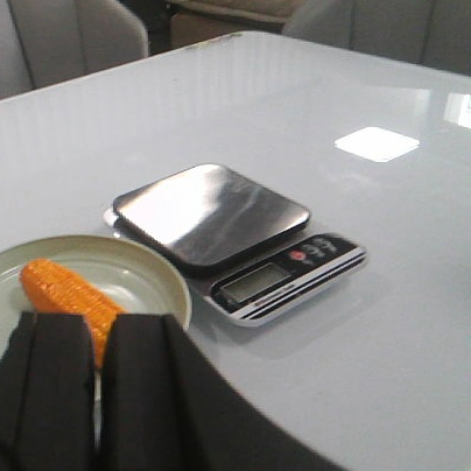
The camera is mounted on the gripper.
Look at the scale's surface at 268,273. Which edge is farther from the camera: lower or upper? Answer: the upper edge
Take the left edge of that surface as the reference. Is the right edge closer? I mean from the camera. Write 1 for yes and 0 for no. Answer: 0
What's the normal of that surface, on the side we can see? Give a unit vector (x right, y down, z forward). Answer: x=0.11, y=-0.78, z=-0.62
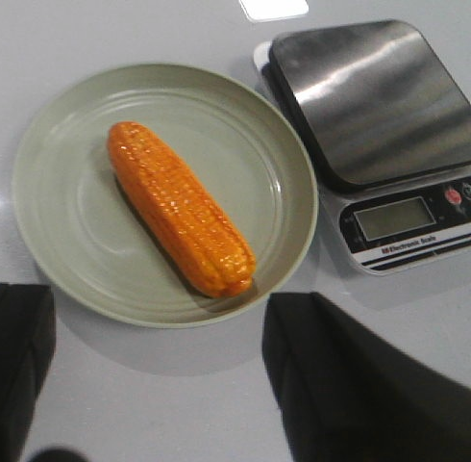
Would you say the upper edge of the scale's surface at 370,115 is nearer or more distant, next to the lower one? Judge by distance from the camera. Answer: more distant
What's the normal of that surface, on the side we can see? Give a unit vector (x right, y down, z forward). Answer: x=0.26, y=-0.41, z=-0.87
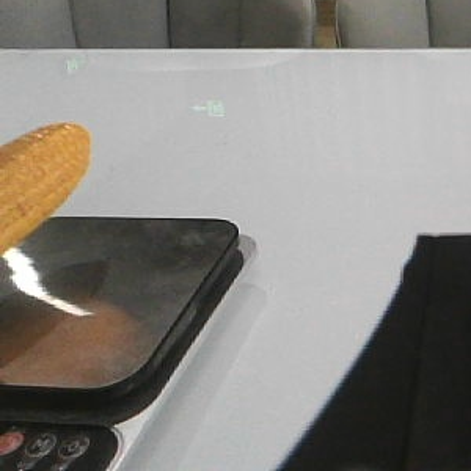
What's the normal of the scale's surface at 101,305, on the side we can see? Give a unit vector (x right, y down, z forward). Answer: x=-0.17, y=-0.85, z=-0.50
